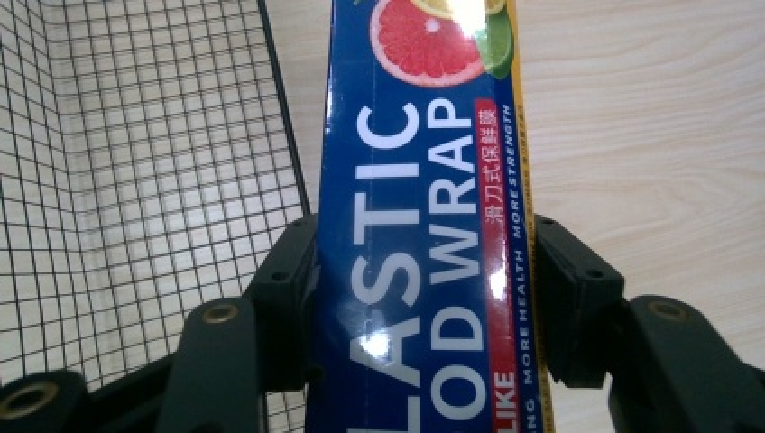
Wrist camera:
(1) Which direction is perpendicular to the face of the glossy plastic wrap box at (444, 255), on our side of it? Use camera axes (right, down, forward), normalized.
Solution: [-0.08, -0.27, -0.96]
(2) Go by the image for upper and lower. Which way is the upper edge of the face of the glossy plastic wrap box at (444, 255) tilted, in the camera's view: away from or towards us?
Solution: away from us
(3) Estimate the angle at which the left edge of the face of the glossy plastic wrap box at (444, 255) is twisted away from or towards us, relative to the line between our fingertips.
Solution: 5° away from us
